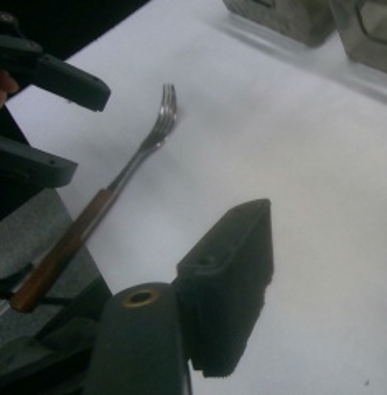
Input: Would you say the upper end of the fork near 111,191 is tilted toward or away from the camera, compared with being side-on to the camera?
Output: Away.
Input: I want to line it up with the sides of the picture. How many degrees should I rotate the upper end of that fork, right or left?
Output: Turn it left by 38 degrees.
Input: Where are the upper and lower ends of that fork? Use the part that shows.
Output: 186,95 and 16,310
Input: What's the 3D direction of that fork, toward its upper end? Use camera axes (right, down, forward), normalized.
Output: x=0.51, y=-0.83, z=0.23
